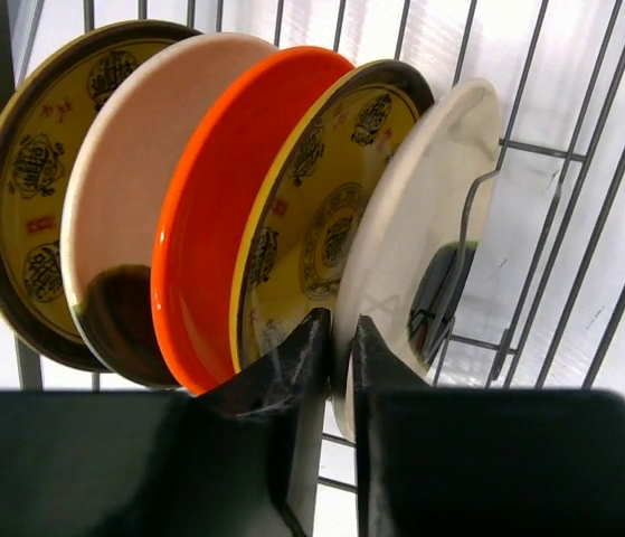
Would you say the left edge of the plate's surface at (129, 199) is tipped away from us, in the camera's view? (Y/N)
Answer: N
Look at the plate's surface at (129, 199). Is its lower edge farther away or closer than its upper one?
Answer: Farther away.
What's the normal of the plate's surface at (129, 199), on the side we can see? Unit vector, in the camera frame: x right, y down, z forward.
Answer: x=0.67, y=0.25, z=-0.70
